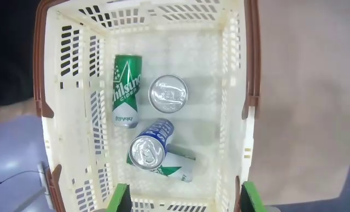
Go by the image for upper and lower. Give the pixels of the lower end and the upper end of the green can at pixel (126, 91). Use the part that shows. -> (126, 128) and (128, 55)
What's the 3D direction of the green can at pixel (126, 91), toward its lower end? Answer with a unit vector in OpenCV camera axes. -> (-0.06, 0.99, 0.13)
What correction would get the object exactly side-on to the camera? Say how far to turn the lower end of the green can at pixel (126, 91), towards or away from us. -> turn it towards us by 4°
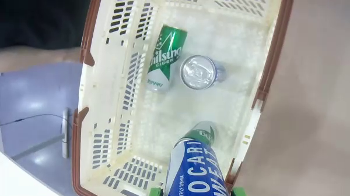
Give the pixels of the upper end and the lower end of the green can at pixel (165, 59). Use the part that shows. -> (176, 28) and (154, 90)
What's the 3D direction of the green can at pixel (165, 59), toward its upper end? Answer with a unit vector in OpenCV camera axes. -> (0.32, -0.92, -0.21)
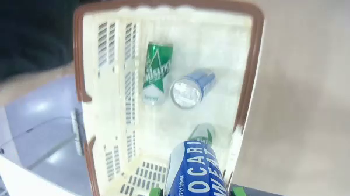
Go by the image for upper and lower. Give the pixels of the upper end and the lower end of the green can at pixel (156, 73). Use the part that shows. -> (160, 43) and (153, 104)
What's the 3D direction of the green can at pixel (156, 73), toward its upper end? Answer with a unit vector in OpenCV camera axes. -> (0.13, -0.93, -0.34)
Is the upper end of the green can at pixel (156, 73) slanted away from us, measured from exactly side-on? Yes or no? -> no
